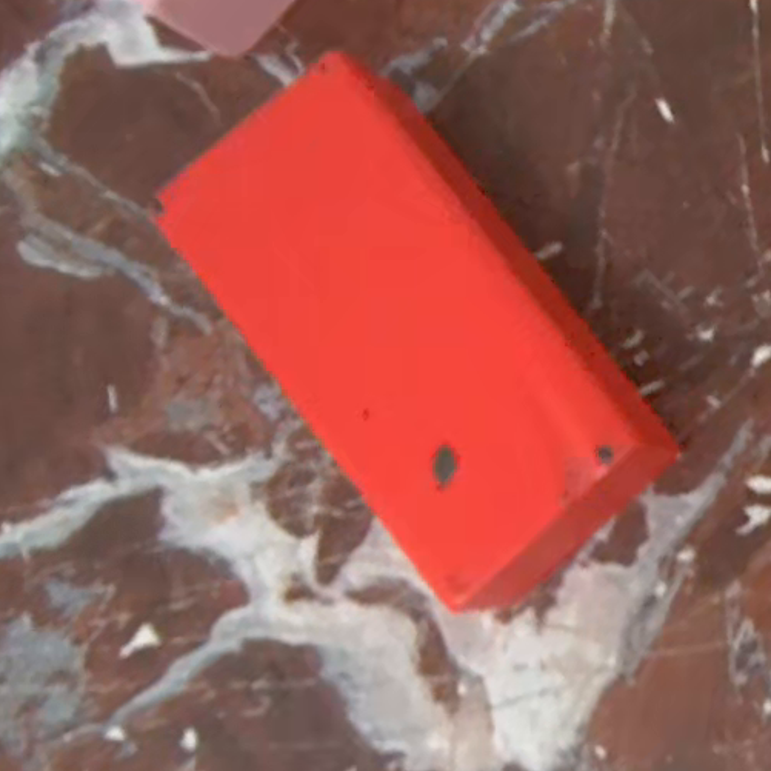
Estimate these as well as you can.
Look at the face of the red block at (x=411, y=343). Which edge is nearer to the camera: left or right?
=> the right edge
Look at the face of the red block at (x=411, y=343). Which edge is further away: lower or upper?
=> the upper edge
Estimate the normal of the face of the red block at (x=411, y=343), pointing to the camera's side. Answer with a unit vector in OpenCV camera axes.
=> (-0.53, -0.11, -0.84)
